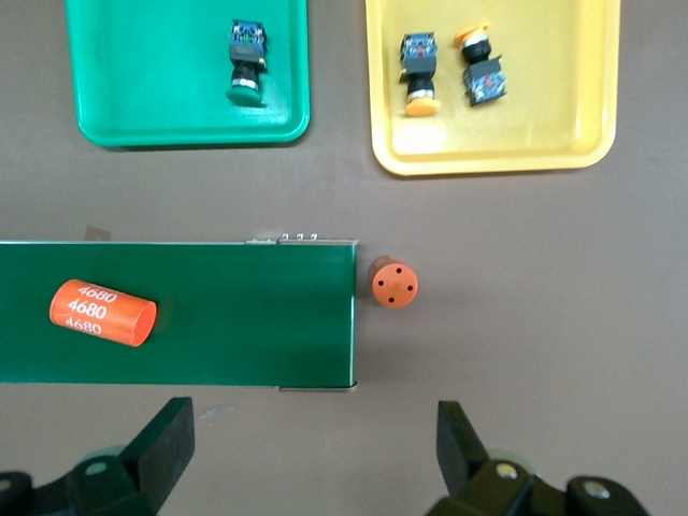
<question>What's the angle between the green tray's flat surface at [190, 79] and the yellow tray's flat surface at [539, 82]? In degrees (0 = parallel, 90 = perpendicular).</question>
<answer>0 deg.</answer>
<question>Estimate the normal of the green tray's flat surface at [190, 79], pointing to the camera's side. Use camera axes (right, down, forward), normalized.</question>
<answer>[-0.01, 0.12, -0.99]</answer>
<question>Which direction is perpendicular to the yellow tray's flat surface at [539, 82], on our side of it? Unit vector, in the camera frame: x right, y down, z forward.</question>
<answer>[-0.01, 0.11, -0.99]</answer>
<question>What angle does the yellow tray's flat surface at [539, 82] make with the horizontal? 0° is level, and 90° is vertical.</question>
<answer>0 deg.</answer>
